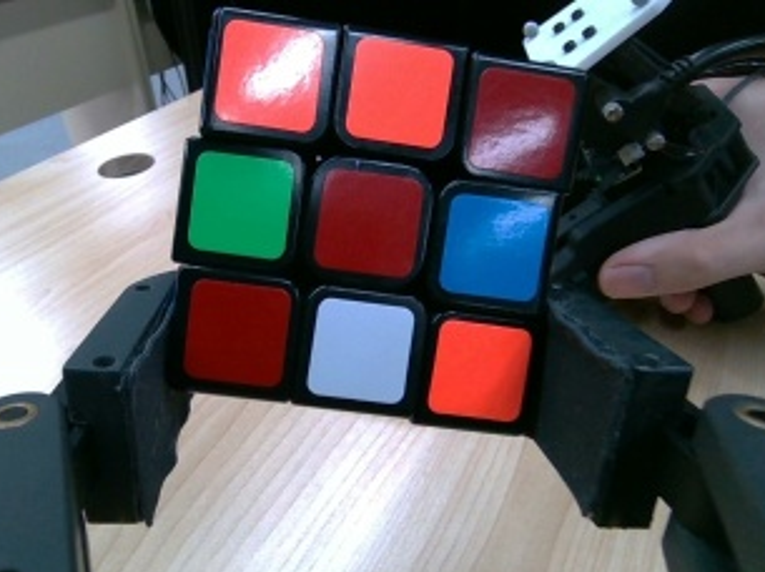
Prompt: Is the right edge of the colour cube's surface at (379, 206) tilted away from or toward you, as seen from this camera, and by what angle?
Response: 7 degrees away

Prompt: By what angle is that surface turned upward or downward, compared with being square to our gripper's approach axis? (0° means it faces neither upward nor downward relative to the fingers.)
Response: 15 degrees up

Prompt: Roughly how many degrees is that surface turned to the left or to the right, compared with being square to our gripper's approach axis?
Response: 2 degrees left

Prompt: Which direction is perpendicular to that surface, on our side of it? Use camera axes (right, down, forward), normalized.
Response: (0.13, 0.01, -0.99)

